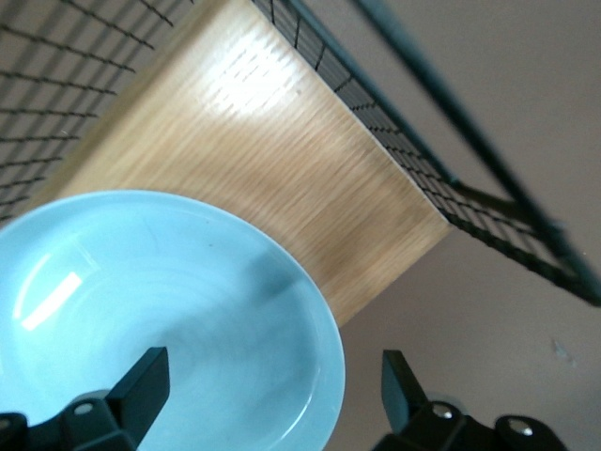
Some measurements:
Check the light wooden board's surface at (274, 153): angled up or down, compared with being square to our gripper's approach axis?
Down
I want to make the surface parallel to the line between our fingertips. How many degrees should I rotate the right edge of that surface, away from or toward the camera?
Turn it 2° toward the camera
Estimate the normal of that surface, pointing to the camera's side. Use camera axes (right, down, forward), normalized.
x=0.03, y=0.28, z=-0.96
